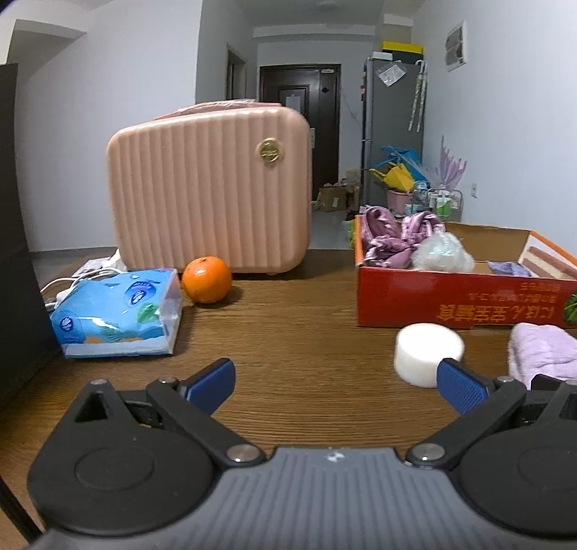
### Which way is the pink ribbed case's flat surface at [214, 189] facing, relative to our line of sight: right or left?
Left.

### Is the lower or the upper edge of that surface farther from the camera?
Lower.

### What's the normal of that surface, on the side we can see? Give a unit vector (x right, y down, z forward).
[-0.08, 0.40, -0.91]

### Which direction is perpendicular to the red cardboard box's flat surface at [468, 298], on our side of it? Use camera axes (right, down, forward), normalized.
[-0.19, 0.45, -0.87]

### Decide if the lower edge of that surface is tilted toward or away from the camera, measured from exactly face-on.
Away.

